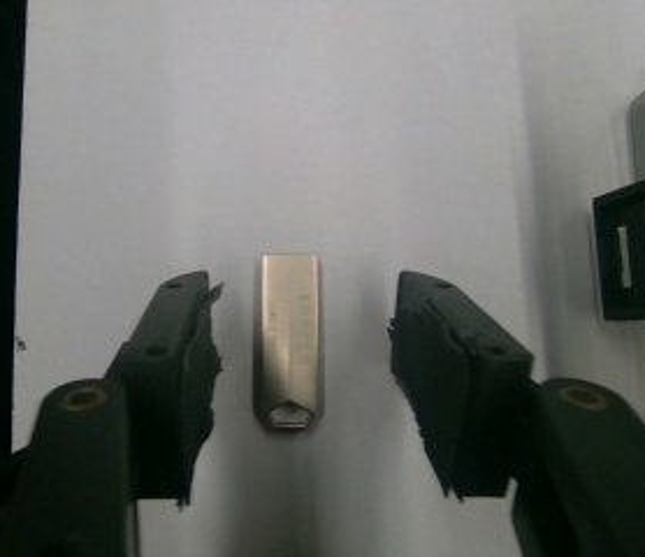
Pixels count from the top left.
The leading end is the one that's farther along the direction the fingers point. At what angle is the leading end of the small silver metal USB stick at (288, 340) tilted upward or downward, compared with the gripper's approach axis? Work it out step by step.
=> Ends: upper (291, 256); lower (286, 427)
Axis, lower to upper (right, down, forward): x=0.01, y=-0.98, z=0.20
Fingers: x=-0.12, y=-0.31, z=0.94
Result: Up by 61°
